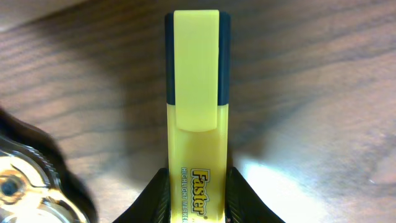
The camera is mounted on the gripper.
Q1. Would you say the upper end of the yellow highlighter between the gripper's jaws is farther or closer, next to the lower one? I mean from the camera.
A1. Closer

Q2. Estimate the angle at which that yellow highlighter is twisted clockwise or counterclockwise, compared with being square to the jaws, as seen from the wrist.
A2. Counterclockwise by 1 degree

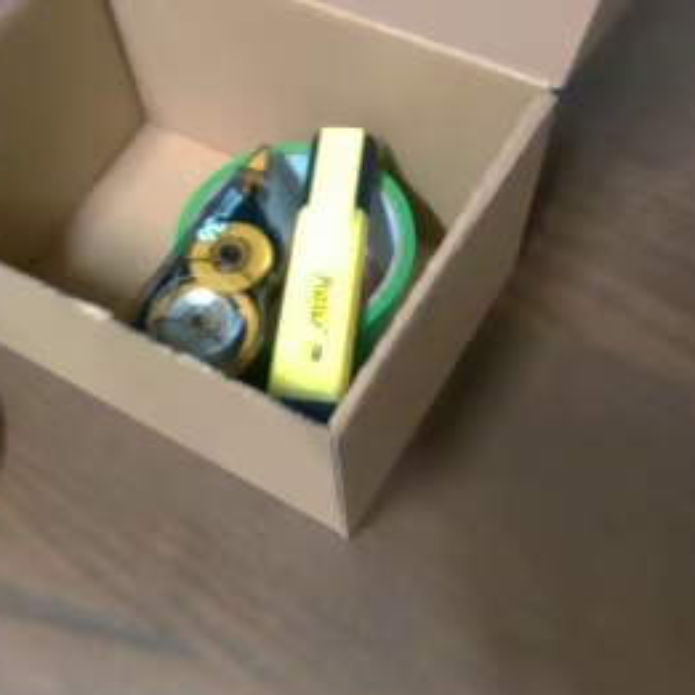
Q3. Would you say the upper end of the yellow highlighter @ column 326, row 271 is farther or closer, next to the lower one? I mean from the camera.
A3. Farther

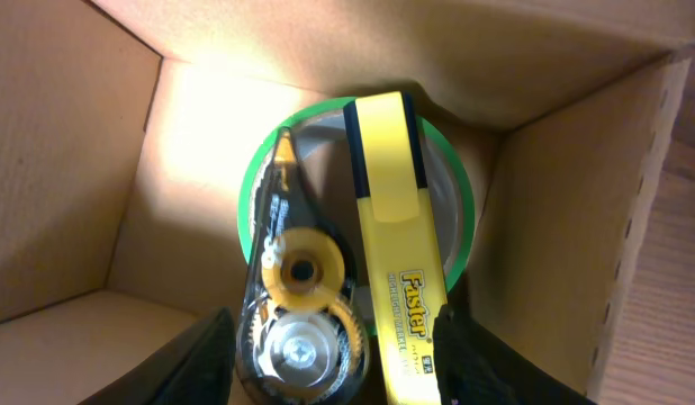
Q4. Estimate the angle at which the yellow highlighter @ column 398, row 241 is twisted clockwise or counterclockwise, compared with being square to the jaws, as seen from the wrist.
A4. Counterclockwise by 7 degrees

